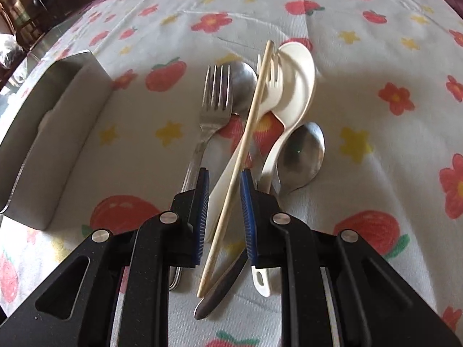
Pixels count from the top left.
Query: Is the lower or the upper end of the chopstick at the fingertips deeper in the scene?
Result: Upper
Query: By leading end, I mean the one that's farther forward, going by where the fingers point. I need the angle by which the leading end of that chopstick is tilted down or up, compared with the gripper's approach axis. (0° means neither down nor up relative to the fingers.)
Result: 52° up
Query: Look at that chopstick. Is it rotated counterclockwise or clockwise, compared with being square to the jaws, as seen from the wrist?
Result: Clockwise
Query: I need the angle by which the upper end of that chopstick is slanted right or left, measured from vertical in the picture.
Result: 16° right
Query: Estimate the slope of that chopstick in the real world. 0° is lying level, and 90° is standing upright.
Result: 8°
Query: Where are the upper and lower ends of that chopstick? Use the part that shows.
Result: (x=271, y=40) and (x=198, y=297)
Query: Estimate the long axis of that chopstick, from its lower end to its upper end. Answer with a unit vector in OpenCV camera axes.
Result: (0.27, -0.95, 0.18)
